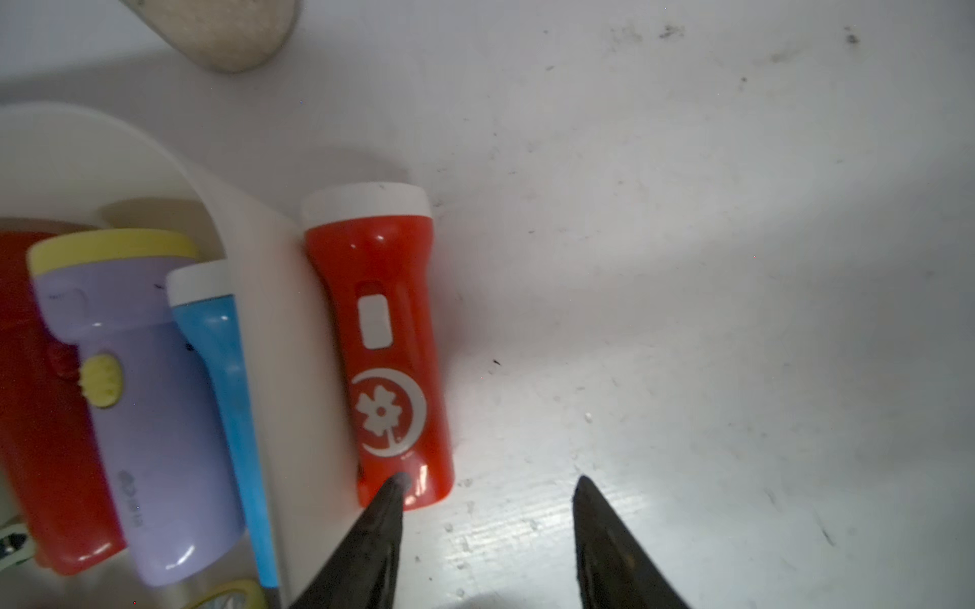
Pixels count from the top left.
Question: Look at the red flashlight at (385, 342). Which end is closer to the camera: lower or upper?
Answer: upper

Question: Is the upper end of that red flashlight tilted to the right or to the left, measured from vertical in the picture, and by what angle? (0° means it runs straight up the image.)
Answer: left by 11°

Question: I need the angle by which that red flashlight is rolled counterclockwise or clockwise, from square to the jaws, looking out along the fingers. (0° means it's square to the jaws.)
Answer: CCW by 9°

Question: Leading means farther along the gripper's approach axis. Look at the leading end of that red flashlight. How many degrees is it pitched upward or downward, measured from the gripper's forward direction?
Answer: up by 71°

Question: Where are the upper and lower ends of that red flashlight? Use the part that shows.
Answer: (356, 183) and (416, 509)

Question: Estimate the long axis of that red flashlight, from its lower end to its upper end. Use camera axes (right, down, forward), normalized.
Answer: x=-0.15, y=-0.98, z=-0.16

